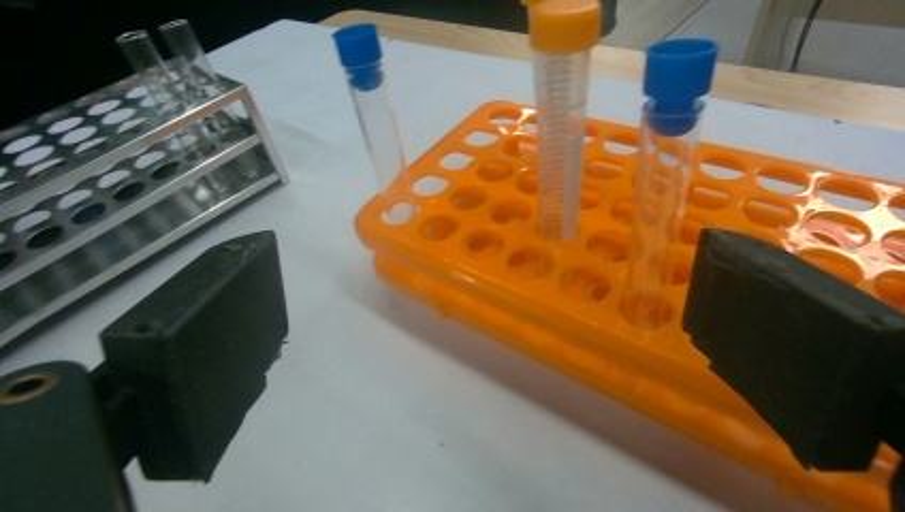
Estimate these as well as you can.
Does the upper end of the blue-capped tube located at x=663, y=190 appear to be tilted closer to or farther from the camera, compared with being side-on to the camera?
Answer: closer to the camera
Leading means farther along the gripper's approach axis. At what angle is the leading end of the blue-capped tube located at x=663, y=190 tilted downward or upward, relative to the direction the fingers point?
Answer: 65° downward
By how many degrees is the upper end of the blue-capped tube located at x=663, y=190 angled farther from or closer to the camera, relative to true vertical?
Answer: 2° farther from the camera
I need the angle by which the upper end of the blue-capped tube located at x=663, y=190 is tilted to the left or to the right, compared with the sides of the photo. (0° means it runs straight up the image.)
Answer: 8° to the right
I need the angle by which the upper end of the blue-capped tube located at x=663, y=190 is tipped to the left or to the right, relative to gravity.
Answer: 4° to the left
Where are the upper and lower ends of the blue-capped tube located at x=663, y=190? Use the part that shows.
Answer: x=683, y=40 and x=643, y=326
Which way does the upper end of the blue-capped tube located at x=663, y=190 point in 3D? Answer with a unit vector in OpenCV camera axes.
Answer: [-0.18, -0.72, -0.66]
